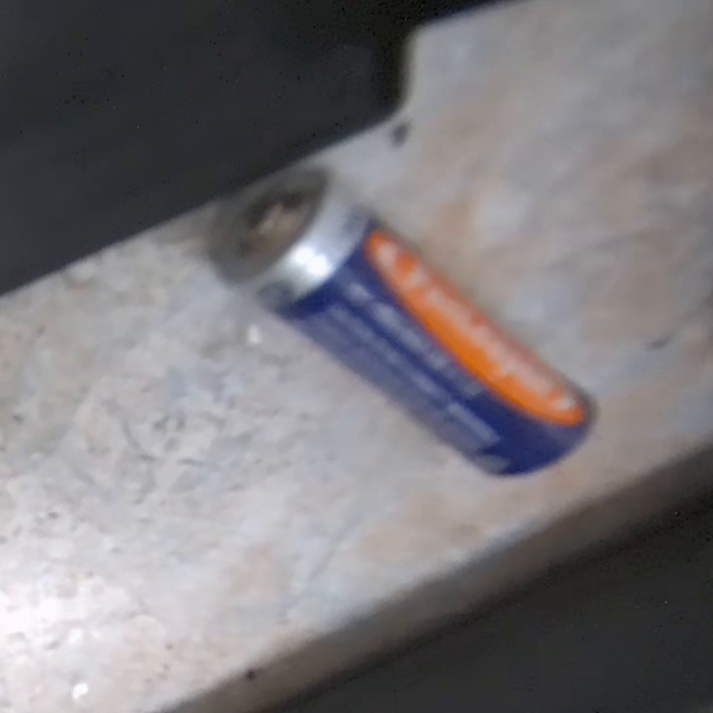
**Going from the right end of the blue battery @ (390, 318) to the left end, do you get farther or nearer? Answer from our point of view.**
nearer

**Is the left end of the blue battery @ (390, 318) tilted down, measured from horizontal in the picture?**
no

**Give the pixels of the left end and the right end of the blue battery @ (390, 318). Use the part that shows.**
(237, 202) and (568, 453)

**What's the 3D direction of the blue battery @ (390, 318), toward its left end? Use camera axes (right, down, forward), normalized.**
(-0.56, -0.51, -0.65)

